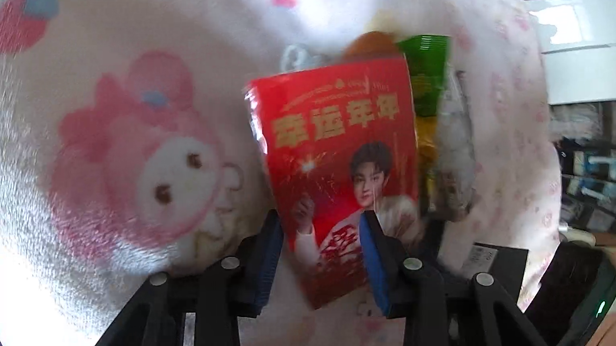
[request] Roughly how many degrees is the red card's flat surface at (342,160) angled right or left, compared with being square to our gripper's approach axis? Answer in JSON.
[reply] {"direction": "right", "degrees": 25}
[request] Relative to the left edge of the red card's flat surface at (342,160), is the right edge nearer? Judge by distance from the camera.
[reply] no
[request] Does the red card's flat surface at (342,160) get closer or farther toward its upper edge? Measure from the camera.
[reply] closer
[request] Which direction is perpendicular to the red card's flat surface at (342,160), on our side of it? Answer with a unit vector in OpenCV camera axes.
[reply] [0.39, 0.26, -0.88]
